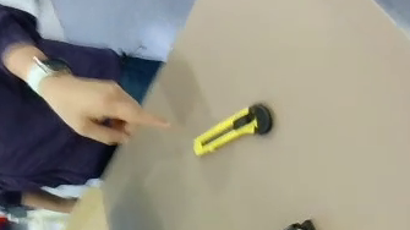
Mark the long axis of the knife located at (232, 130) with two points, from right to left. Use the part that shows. (272, 112) and (193, 148)
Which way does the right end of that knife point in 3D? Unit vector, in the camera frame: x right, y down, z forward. x=0.56, y=-0.32, z=-0.76
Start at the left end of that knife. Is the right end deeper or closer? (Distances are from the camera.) Closer
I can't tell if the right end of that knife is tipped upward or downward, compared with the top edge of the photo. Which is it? Upward
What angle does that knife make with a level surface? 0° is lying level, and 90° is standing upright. 1 deg
